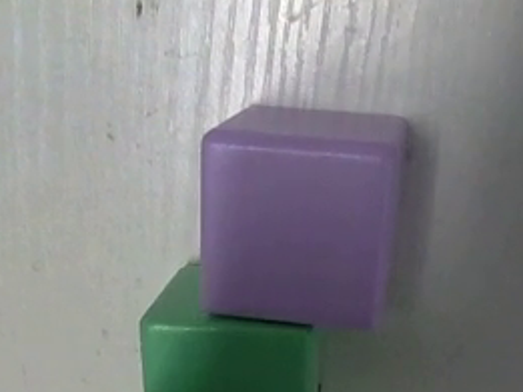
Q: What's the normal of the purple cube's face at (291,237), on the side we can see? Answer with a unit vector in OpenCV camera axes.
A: [-0.16, 0.29, -0.94]
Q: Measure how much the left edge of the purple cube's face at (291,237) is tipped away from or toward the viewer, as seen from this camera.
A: away by 8 degrees
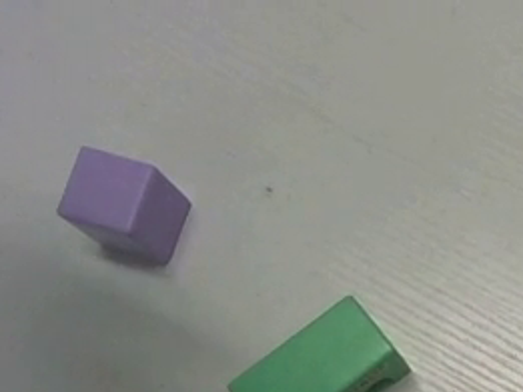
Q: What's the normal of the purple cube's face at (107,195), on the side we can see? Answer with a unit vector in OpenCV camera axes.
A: [-0.31, -0.46, -0.83]
